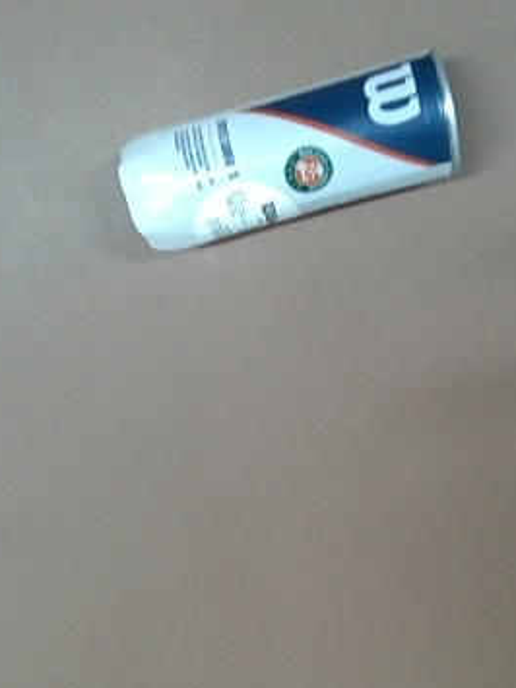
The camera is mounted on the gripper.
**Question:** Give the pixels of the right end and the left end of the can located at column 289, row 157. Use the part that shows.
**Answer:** column 454, row 107 and column 128, row 206

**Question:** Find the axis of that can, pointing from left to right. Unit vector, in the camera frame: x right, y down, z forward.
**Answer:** (0.95, -0.27, -0.17)

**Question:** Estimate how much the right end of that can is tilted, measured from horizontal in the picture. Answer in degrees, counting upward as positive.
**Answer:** 17

